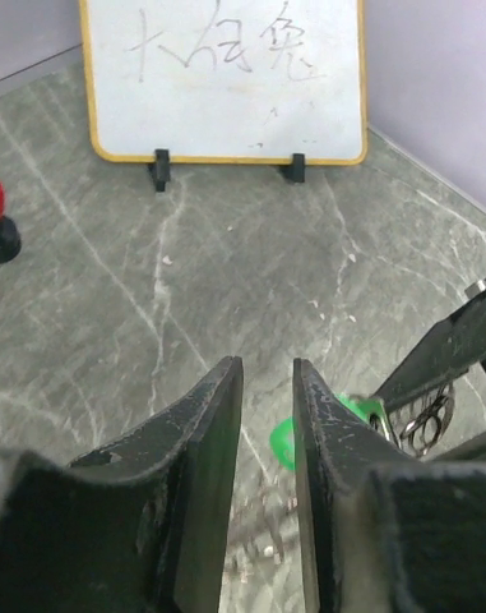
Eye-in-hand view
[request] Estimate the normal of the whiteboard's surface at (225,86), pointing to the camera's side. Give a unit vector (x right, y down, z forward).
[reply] (0.29, 0.08, -0.95)
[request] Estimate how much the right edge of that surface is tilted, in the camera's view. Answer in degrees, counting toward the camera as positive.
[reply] -16
